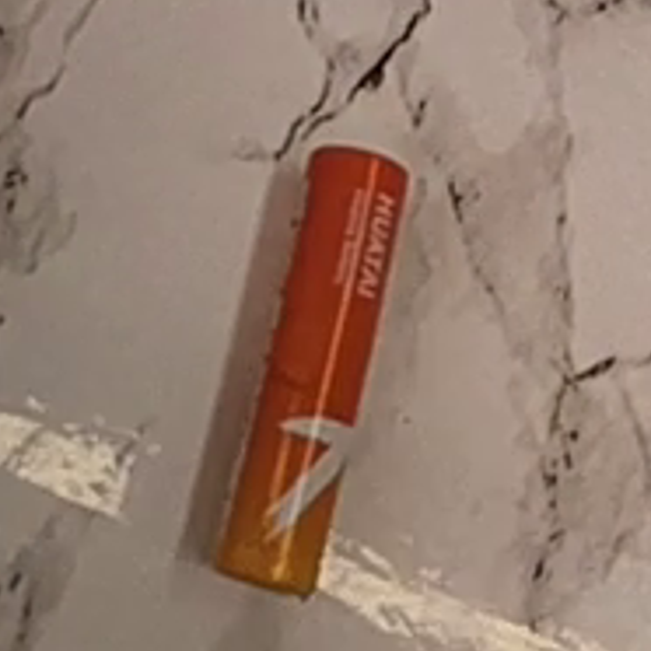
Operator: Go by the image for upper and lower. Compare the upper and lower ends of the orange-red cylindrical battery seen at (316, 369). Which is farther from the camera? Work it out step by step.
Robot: Ends: lower (262, 586); upper (366, 150)
Axis, upper to lower (right, down, forward): [-0.23, 0.95, -0.20]
Result: Upper
